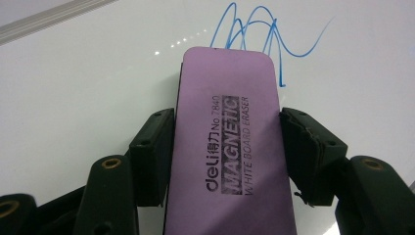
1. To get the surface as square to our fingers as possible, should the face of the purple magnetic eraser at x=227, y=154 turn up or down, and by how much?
turn it 43° down
